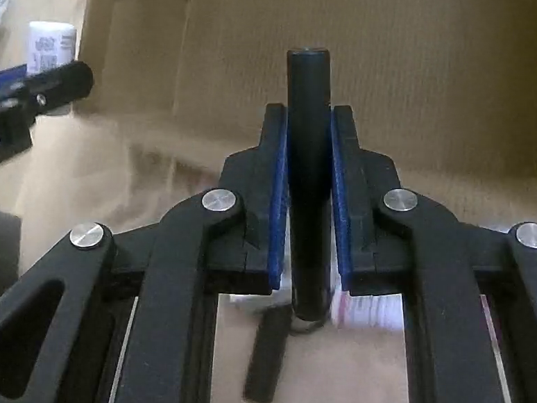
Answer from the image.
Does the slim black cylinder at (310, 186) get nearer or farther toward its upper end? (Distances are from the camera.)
nearer

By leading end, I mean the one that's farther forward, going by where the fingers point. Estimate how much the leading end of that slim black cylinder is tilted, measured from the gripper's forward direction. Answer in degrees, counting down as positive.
-69

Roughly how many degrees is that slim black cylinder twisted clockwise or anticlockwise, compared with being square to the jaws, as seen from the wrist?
1° anticlockwise

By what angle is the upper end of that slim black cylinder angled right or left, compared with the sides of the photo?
1° left

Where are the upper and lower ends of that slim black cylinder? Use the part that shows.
(308, 49) and (312, 322)

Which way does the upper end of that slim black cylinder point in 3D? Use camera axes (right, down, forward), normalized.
(-0.03, -0.94, -0.34)

